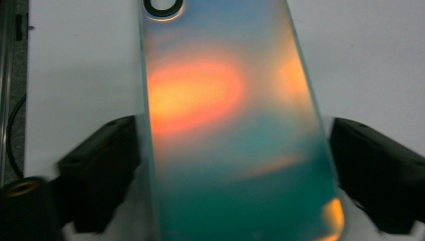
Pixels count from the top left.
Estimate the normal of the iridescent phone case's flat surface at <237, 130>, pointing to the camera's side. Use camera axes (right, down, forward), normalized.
x=0.00, y=-0.22, z=-0.97
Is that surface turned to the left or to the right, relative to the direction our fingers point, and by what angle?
0 deg
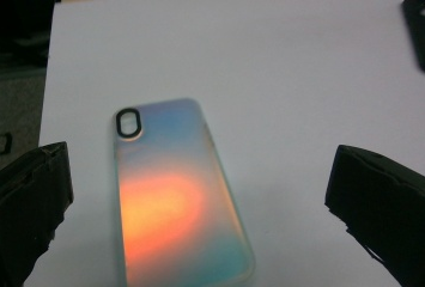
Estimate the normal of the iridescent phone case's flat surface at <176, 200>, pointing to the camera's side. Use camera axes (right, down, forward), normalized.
x=0.11, y=-0.60, z=-0.79
